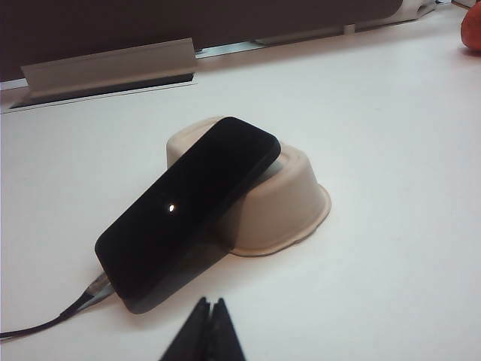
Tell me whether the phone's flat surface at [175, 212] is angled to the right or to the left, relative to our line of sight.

Left

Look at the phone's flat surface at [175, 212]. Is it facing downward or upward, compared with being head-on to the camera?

Up

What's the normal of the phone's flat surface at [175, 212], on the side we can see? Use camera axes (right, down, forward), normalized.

x=-0.36, y=-0.52, z=-0.78

